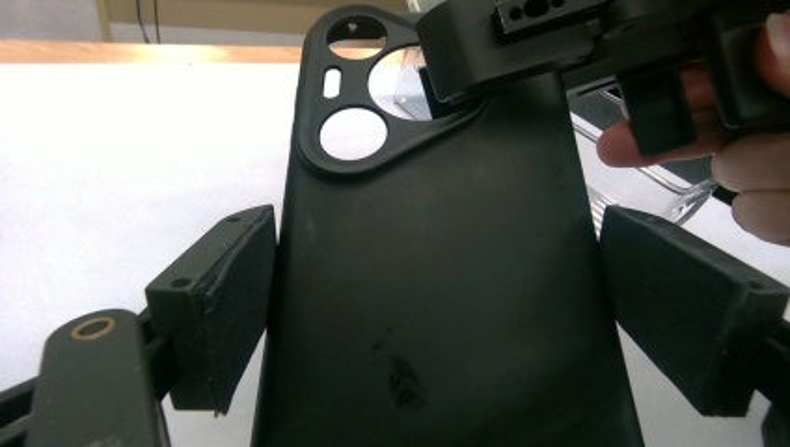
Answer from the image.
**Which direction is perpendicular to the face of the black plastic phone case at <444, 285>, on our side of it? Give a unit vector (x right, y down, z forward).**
(-0.03, -0.31, -0.95)

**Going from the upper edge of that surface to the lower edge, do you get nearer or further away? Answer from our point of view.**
nearer

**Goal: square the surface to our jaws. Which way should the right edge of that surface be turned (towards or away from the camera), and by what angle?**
turn it away from the camera by 2 deg

